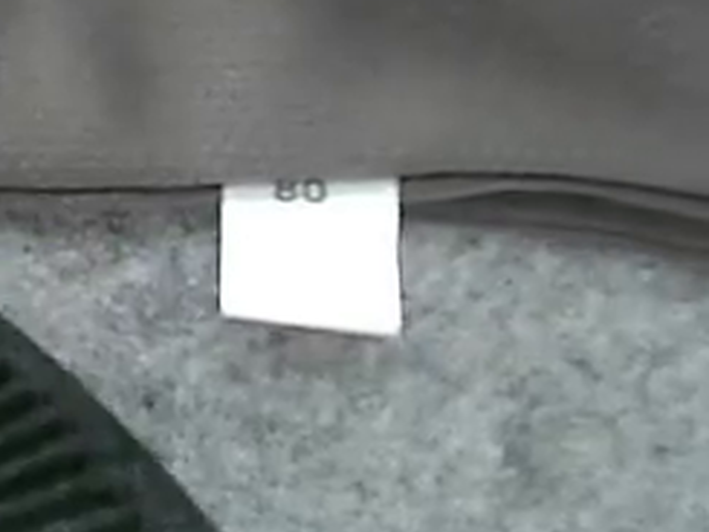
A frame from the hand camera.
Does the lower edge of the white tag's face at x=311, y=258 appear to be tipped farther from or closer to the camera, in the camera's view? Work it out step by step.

Normal (right, down, forward): [0.29, 0.29, -0.91]
Result: farther from the camera

